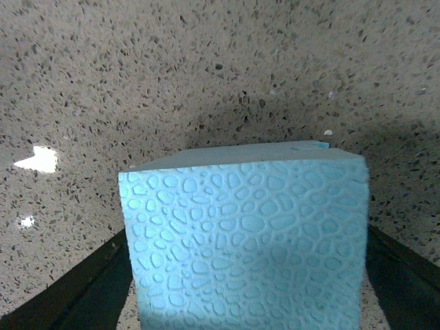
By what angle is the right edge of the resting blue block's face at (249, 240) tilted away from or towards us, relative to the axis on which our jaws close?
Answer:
towards by 7°
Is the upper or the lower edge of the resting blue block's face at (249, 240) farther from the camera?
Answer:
lower
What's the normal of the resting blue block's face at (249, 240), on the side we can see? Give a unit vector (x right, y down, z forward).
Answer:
x=-0.11, y=0.14, z=-0.98
